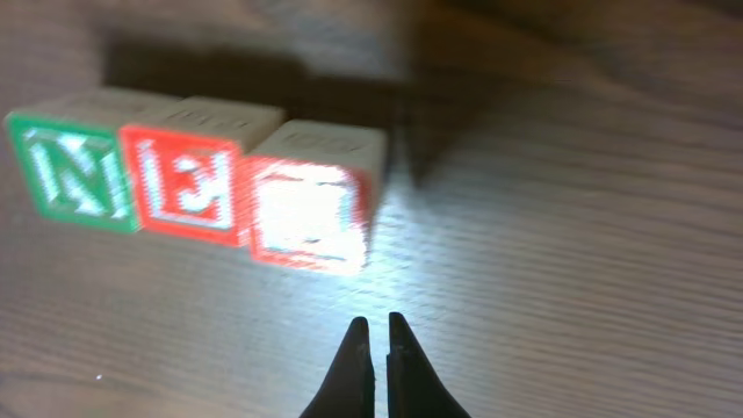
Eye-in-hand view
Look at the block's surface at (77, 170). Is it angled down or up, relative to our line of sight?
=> down
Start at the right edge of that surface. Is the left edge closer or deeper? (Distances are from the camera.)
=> deeper
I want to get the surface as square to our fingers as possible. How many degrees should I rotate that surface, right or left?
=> turn it 8 deg right
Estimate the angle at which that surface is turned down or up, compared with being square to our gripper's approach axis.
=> 4 deg down
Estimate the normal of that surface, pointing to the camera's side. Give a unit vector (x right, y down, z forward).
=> (-0.13, 0.47, -0.87)
